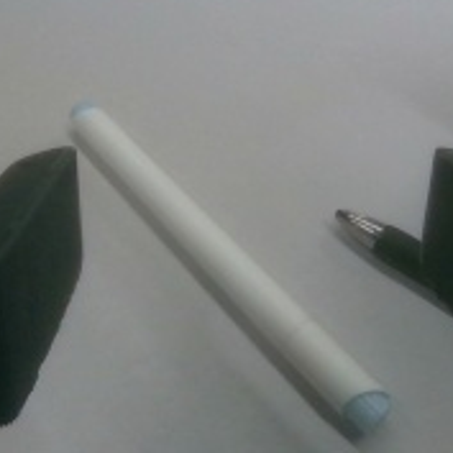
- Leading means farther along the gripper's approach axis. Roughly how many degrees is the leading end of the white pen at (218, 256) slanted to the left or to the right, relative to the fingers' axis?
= Left by 41 degrees
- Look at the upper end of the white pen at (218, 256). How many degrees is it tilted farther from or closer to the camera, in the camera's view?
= Farther by 30 degrees
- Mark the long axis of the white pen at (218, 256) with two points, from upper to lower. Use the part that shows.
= (76, 107) and (377, 422)
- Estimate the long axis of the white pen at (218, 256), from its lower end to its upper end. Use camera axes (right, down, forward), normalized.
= [-0.63, -0.62, 0.46]
